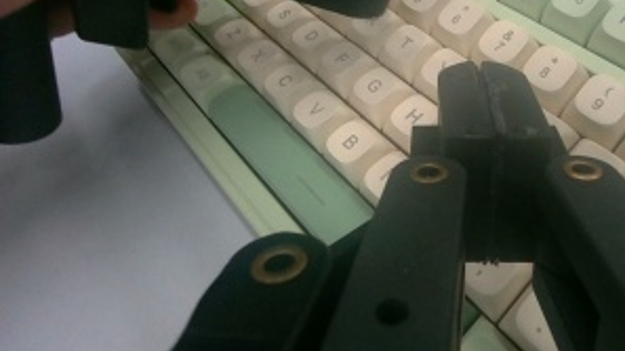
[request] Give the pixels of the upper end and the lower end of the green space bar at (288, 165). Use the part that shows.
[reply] (221, 93) and (352, 234)
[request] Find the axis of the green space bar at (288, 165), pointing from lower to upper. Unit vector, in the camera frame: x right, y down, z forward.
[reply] (-0.55, -0.59, 0.59)
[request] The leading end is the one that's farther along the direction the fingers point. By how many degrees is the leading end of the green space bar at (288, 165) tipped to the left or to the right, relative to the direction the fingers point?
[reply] to the left by 48 deg
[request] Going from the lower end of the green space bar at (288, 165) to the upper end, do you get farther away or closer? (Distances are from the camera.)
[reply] farther away
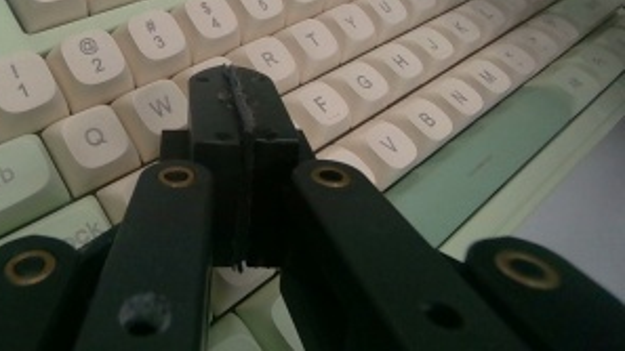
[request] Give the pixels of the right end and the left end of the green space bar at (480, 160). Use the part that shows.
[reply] (561, 91) and (409, 221)
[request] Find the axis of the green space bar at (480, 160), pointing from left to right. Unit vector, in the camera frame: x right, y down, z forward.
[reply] (0.66, -0.45, 0.61)
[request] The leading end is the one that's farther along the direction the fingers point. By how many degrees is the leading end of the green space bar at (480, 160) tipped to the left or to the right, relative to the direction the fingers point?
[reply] to the right by 56 deg
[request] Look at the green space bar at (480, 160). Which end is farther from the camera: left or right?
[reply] the right end
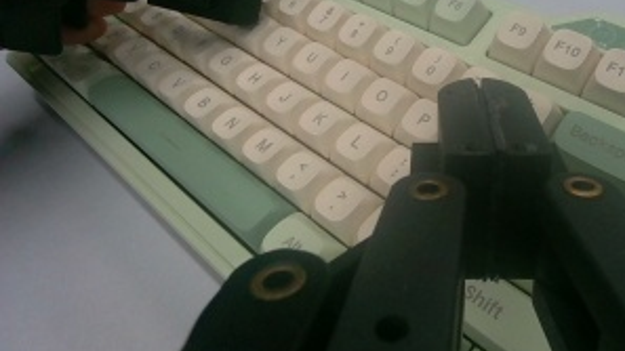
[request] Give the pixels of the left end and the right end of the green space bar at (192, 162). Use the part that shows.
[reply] (97, 82) and (274, 232)
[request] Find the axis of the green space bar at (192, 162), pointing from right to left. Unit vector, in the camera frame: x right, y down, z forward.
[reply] (-0.65, -0.48, 0.58)
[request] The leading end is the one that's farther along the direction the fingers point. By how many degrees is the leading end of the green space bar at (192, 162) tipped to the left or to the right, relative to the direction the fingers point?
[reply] to the left by 56 deg
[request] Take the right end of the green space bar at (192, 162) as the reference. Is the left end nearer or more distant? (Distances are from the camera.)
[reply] more distant
